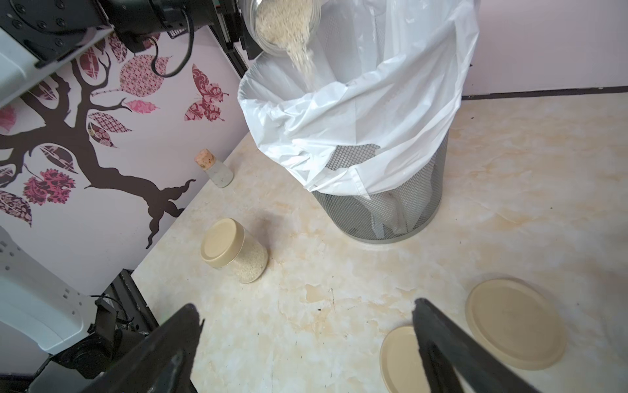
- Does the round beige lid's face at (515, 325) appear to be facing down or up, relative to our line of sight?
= Up
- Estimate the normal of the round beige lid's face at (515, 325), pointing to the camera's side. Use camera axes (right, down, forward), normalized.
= x=-0.38, y=-0.55, z=-0.74
